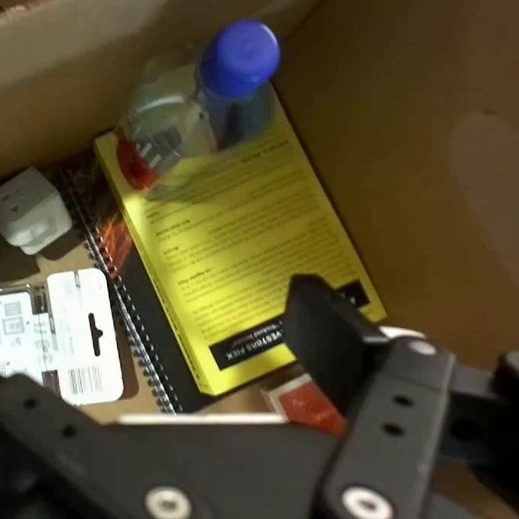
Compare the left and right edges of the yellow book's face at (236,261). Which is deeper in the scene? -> The right edge.
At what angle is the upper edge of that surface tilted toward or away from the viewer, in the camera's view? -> Away from the viewer by 4 deg.
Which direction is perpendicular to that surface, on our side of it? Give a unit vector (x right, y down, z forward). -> [0.35, -0.07, -0.94]
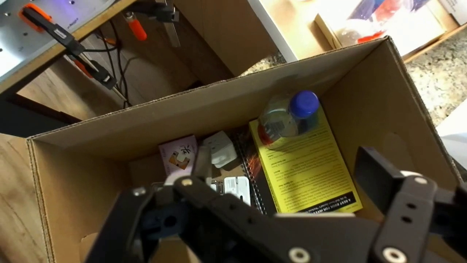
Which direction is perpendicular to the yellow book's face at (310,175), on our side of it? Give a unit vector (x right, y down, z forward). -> [0.04, -0.20, -0.98]
